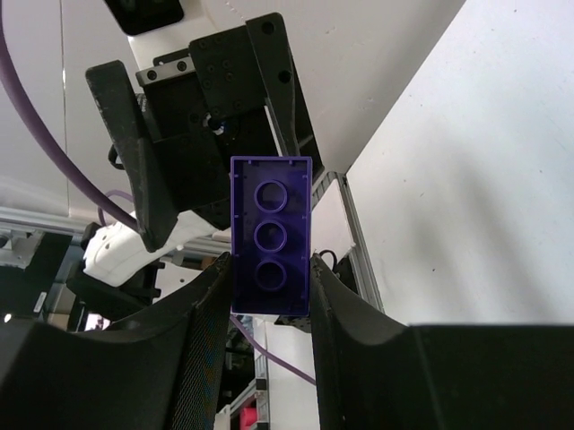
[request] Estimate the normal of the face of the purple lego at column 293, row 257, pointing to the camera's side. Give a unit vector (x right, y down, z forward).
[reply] x=-0.04, y=0.02, z=-1.00
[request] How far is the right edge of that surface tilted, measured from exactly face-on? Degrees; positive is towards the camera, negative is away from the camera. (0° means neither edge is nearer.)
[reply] 1
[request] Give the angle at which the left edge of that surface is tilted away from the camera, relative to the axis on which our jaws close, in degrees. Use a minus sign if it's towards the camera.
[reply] 2
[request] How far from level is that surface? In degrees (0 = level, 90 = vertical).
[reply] 68°.
